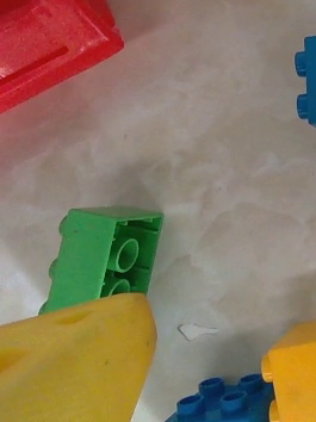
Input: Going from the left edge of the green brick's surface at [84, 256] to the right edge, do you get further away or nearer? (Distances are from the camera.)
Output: nearer
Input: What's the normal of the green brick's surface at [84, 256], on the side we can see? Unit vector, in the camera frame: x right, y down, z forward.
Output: [-0.49, 0.03, -0.87]
